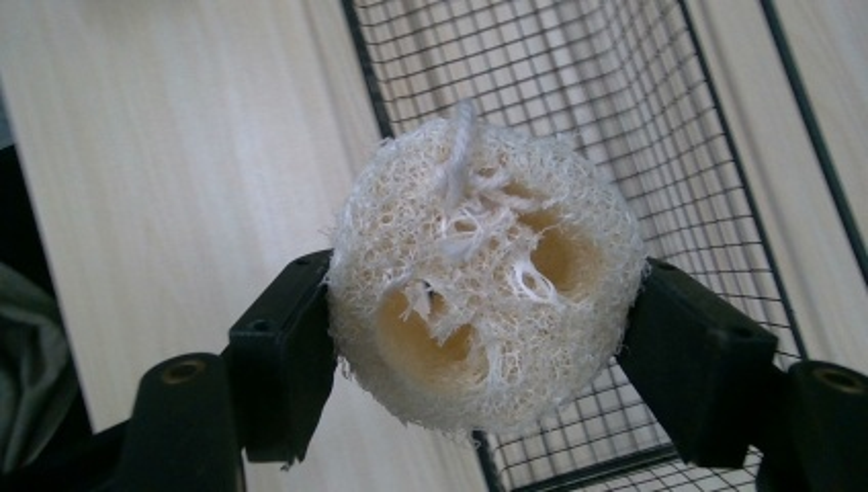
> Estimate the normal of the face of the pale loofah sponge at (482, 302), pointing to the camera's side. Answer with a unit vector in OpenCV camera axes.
x=-0.01, y=0.24, z=-0.97
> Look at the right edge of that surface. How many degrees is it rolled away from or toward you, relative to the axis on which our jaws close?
1° toward
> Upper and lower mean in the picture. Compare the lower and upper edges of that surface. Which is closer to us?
upper
